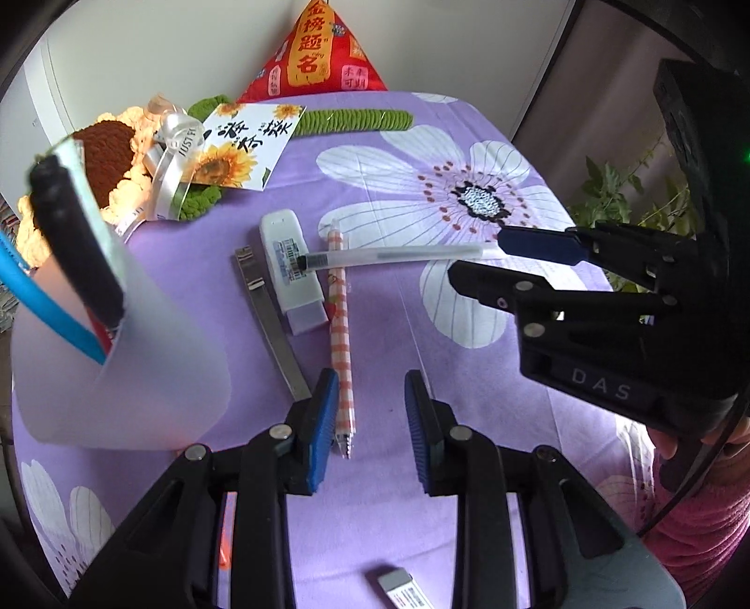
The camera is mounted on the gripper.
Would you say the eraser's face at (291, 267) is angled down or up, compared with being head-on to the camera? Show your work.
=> Normal (right, down, forward): [0.19, -0.35, -0.92]
Result: Up
